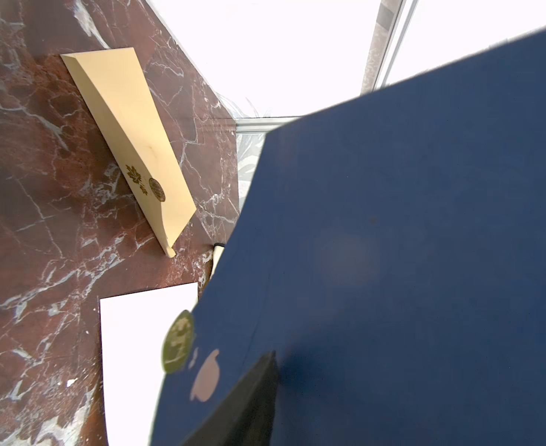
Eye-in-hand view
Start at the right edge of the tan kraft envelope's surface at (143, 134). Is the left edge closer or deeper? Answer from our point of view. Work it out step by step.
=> Normal (right, down, forward): [0.98, -0.07, -0.19]
Result: Closer
